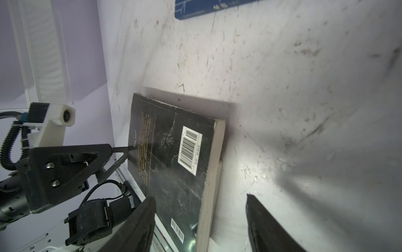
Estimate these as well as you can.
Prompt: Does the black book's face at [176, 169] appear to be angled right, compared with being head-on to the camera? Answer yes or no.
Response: No.

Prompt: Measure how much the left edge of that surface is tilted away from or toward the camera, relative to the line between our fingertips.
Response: 48 deg away.

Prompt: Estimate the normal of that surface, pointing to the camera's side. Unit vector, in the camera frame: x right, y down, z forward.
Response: [-0.72, 0.03, -0.69]

